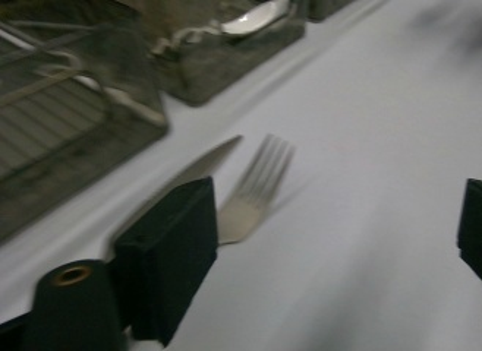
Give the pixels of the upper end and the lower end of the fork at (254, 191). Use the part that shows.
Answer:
(284, 140) and (223, 245)
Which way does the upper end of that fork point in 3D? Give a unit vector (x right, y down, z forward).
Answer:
[0.45, -0.71, 0.54]
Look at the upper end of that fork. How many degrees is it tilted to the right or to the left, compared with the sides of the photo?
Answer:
to the right by 30 degrees
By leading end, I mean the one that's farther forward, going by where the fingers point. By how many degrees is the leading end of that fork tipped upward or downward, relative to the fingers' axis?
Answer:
upward by 31 degrees
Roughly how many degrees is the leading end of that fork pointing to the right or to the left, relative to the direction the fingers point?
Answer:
to the right by 22 degrees
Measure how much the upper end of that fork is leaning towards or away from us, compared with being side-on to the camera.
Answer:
away from us by 33 degrees
